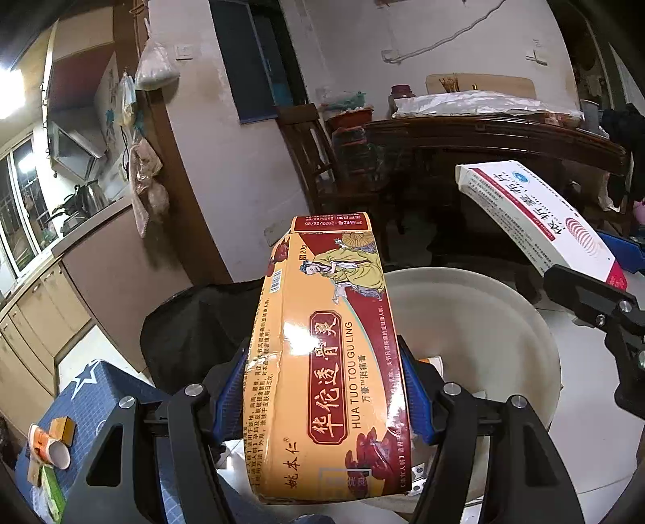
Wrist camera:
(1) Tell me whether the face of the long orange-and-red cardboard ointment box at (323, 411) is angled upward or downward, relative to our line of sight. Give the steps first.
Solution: Normal (right, down, forward): [-0.01, -0.77, -0.63]
Result: Upward.
